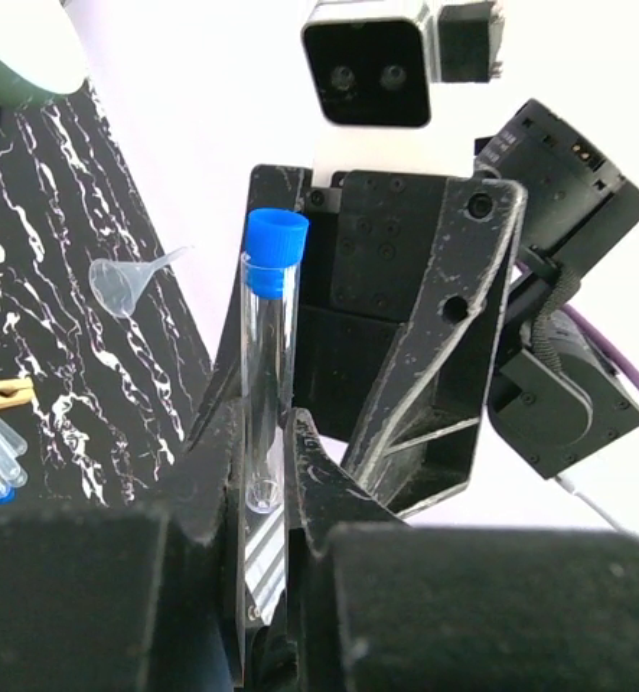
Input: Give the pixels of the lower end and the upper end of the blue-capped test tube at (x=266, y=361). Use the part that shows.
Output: (x=262, y=513) and (x=270, y=209)
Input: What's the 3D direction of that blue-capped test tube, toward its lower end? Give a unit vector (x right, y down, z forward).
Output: [-0.07, 0.86, 0.50]
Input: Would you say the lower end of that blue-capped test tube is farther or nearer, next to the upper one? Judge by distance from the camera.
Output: Farther
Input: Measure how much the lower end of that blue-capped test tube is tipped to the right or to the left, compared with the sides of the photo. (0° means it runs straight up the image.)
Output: 2° to the left
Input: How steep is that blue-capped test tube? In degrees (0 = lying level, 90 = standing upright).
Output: 32°
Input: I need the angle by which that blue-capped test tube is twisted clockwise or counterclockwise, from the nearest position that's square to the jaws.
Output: 1° clockwise
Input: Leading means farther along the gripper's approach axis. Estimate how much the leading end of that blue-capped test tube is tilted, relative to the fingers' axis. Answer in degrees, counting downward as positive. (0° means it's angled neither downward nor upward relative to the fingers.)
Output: -71
